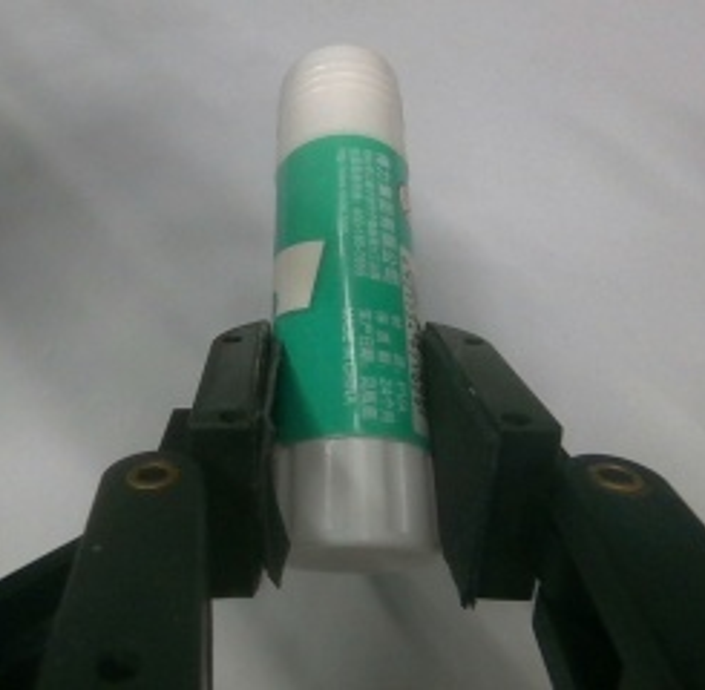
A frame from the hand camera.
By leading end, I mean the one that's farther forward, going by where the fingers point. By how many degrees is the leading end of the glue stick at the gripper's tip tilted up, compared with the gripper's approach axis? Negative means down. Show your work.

Ends: upper (338, 46); lower (358, 570)
Axis, lower to upper (right, down, forward): [-0.03, -0.90, 0.44]
Fingers: [-0.11, -0.31, 0.95]
Result: 46

